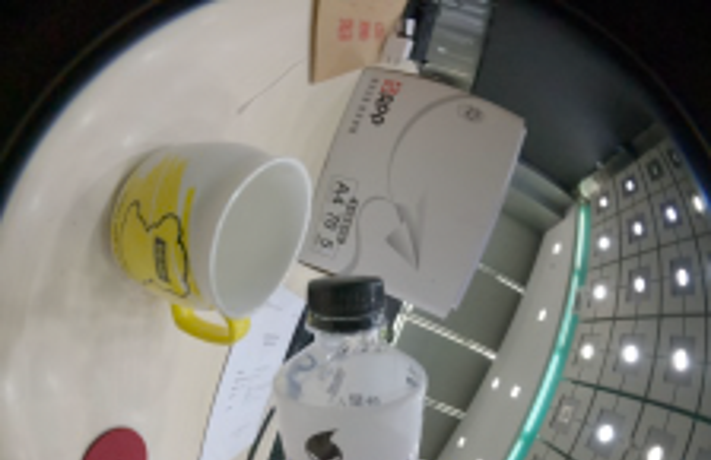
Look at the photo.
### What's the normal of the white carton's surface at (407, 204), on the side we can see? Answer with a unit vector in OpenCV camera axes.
[-0.29, 0.03, -0.96]

